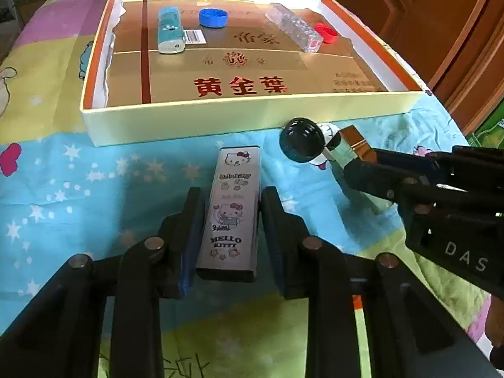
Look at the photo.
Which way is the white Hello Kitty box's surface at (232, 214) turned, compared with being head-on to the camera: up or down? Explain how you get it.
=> Normal (right, down, forward): (-0.05, -0.66, -0.75)
Result: up
